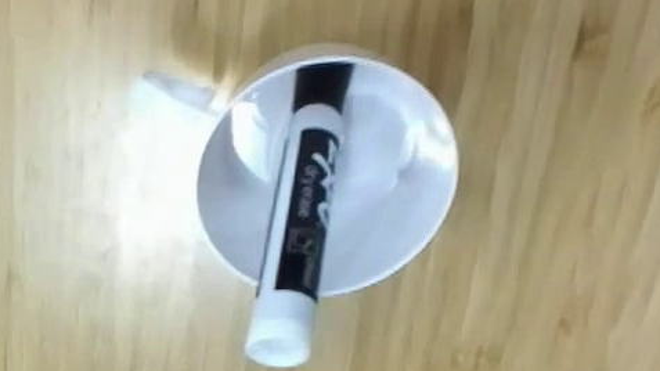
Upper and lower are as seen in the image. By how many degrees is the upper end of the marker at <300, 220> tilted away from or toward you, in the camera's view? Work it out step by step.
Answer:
Ends: upper <326, 62>; lower <275, 367>
Axis, lower to upper (right, down, forward): x=0.08, y=-0.79, z=0.61
Result: 36° away
